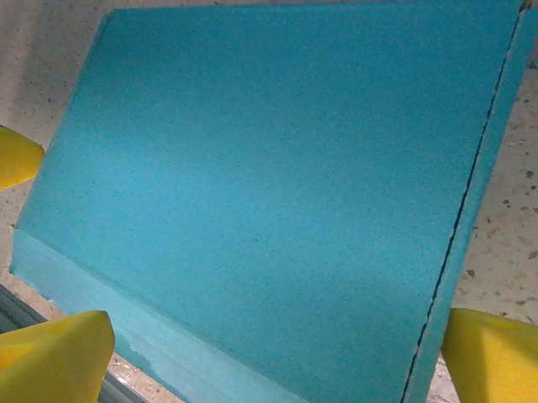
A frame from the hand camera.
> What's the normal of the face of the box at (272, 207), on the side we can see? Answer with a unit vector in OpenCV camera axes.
x=-0.41, y=-0.27, z=-0.87
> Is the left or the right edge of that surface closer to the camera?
Right.
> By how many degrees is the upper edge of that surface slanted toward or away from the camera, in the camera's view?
16 deg away.
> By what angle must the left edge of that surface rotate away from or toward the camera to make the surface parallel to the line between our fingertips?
Turn it 23 deg toward the camera.
